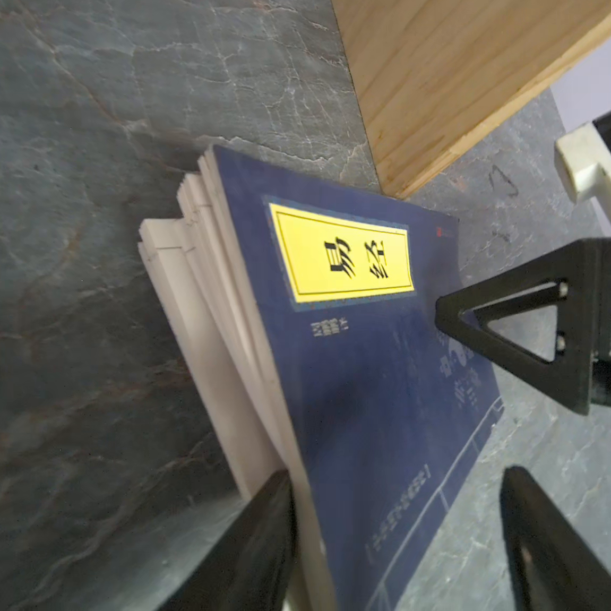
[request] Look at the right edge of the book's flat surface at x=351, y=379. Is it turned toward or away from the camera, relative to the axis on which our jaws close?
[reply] away
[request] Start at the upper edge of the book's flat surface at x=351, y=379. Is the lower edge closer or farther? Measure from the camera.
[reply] closer
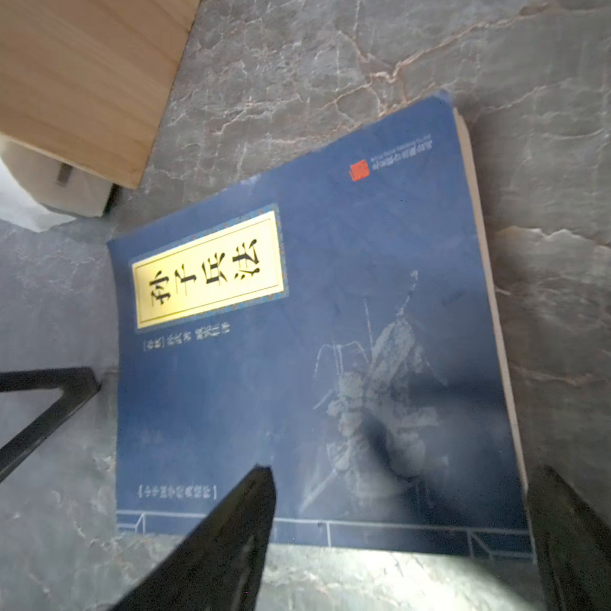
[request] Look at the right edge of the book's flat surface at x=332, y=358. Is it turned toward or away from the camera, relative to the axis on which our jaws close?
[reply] toward
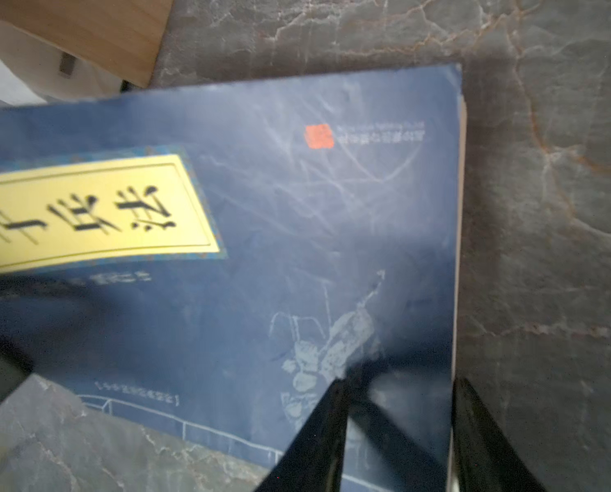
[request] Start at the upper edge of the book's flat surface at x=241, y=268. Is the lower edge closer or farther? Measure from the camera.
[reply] farther
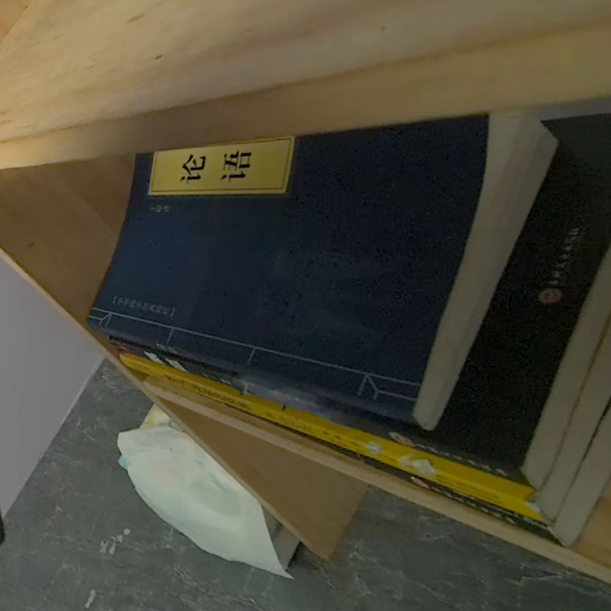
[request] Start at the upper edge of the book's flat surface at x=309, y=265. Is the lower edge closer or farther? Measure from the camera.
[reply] closer
